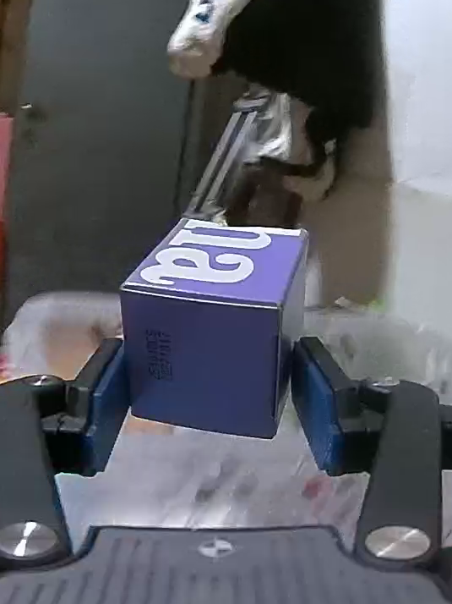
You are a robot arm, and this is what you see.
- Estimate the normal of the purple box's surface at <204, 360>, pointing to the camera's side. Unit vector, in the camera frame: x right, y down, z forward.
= (-0.18, 0.23, -0.96)
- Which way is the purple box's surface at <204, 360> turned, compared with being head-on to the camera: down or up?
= down
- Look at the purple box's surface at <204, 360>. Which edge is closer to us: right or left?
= right
